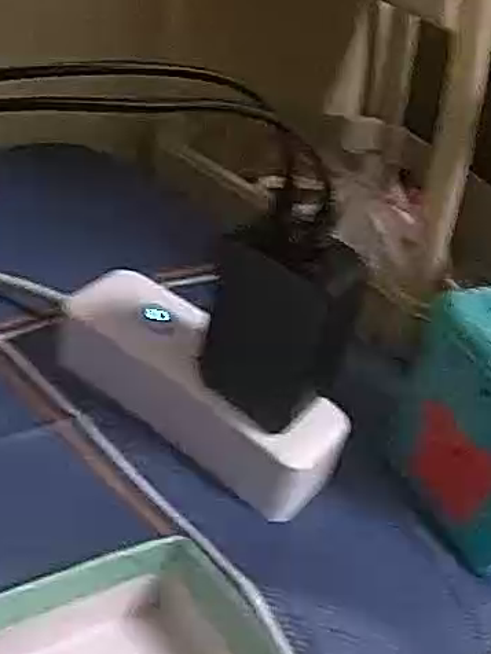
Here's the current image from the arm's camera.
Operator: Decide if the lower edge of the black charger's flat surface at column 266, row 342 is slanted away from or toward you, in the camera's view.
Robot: away from me
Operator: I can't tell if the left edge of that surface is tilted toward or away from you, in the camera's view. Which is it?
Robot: away from me
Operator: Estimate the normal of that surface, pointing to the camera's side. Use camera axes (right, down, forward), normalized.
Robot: [-0.46, 0.41, -0.79]
